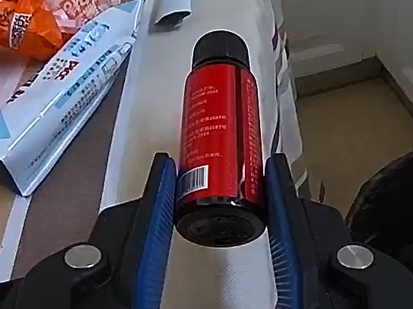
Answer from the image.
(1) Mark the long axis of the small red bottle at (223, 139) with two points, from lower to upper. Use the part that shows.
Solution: (228, 247) and (218, 30)
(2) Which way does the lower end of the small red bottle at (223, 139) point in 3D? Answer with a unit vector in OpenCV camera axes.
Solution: (0.01, 0.79, -0.61)
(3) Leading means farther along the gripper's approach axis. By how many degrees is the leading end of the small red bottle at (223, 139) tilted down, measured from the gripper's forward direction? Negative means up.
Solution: -25
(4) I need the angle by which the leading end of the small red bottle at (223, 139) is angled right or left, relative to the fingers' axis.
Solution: 2° left
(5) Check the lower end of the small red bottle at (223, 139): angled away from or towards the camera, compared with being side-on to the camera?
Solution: Towards the camera
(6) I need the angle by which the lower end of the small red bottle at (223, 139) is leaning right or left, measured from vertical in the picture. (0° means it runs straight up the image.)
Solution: 3° right
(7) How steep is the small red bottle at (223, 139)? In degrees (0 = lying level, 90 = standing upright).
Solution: 5°
